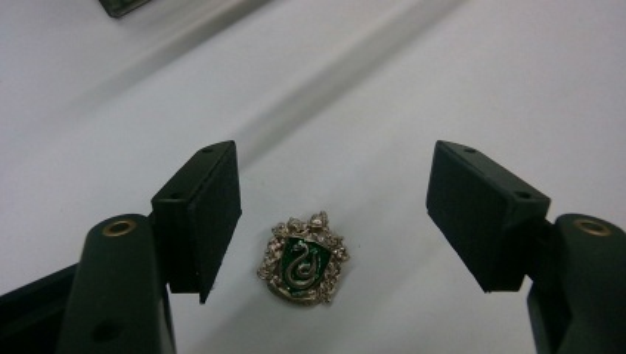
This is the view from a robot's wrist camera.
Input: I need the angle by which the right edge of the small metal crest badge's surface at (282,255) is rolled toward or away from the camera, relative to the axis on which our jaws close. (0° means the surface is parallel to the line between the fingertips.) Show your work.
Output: Normal (right, down, forward): x=-0.05, y=0.01, z=-1.00
Line between the fingertips: x=1.00, y=0.00, z=0.00
Result: 3° toward
